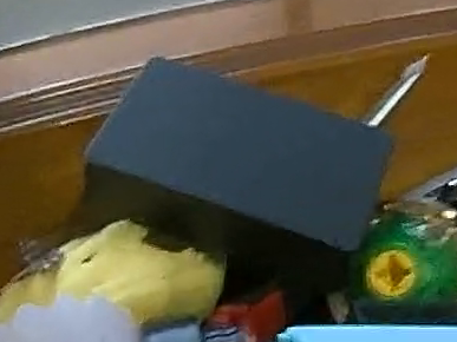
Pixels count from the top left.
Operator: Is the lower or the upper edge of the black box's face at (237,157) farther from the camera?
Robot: Upper.
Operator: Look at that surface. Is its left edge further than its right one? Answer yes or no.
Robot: No.
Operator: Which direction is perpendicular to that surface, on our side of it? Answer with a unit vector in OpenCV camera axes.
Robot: [0.13, -0.64, -0.76]
